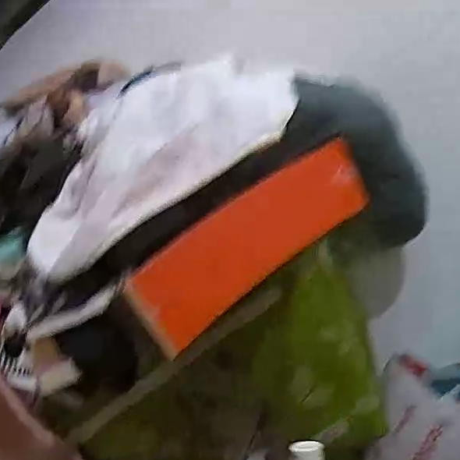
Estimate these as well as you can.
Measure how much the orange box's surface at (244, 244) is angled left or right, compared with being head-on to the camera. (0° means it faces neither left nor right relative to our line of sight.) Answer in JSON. {"direction": "right", "degrees": 23}
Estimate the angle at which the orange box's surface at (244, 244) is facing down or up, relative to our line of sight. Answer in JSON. {"direction": "up", "degrees": 7}
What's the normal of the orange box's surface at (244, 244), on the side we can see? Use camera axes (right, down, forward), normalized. x=0.36, y=-0.15, z=-0.92
